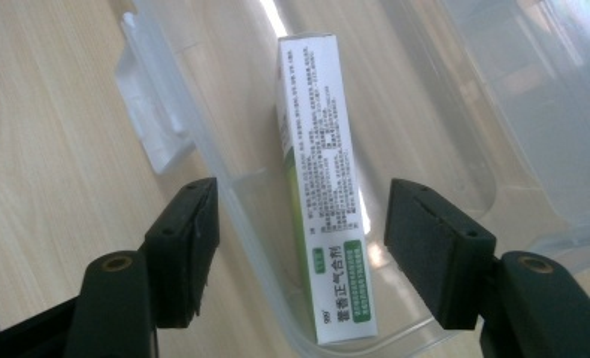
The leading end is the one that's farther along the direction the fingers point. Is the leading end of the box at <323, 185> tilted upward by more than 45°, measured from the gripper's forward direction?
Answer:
Yes
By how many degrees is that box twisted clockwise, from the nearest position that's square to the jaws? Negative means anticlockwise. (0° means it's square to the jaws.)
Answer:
-9
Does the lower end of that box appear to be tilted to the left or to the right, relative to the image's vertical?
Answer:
Right
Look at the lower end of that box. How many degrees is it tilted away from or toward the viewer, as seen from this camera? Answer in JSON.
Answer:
{"direction": "toward", "degrees": 2}
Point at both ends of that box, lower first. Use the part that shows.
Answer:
<346, 342> and <301, 35>
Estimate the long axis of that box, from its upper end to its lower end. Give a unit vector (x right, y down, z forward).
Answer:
x=0.14, y=0.99, z=-0.06
